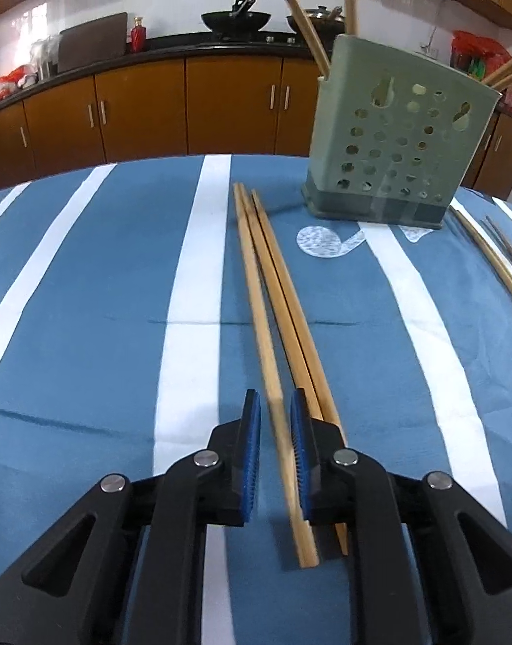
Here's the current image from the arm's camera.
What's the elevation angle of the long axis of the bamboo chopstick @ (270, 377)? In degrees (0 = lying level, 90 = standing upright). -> 1°
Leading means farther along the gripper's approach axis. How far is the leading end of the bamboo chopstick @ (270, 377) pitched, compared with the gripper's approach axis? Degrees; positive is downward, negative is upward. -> -38
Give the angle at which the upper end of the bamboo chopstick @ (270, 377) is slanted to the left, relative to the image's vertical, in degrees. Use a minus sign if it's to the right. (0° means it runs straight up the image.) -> 10
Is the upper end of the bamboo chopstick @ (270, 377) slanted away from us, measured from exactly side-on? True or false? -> true
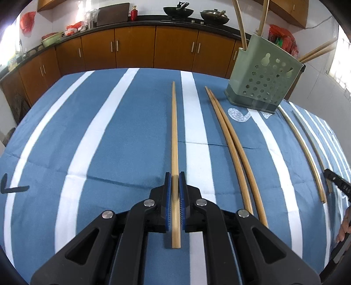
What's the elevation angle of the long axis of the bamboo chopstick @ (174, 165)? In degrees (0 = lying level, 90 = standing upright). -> 1°
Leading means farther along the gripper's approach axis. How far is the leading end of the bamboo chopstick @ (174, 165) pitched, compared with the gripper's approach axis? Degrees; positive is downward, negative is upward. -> -35
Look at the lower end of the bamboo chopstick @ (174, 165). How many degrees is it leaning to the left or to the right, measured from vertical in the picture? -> to the right by 1°
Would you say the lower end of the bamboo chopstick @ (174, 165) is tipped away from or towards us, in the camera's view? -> towards us
